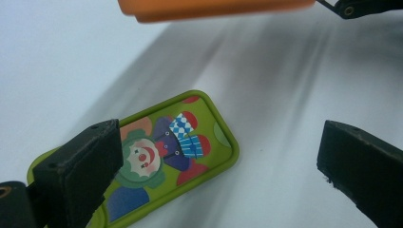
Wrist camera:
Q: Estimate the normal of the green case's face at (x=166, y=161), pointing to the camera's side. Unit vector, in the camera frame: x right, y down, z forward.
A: [0.09, -0.41, -0.91]
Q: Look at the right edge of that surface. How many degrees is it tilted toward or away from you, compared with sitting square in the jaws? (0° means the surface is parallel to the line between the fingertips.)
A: away by 5°
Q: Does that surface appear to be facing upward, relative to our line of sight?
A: yep
